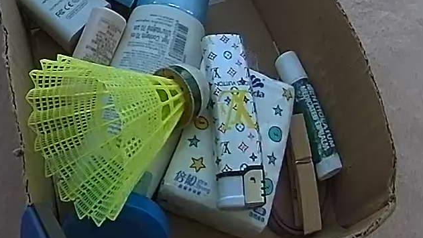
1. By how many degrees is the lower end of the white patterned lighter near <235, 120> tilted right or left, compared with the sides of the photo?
right by 6 degrees
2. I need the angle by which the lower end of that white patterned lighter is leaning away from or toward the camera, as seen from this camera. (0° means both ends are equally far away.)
toward the camera by 23 degrees
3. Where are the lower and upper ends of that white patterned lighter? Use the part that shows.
<240, 209> and <221, 32>
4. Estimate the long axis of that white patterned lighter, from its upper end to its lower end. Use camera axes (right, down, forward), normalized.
[0.09, 0.92, -0.38]
